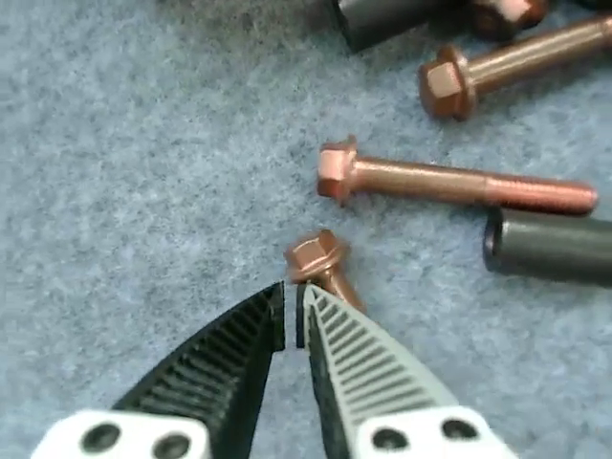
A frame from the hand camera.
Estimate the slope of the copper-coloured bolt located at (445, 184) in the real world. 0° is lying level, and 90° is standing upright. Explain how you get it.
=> Ends: right (596, 203); left (318, 167)
Axis, left to right (right, down, forward): x=0.99, y=0.13, z=-0.04
Up: x=-0.14, y=0.08, z=-0.99
Result: 5 degrees
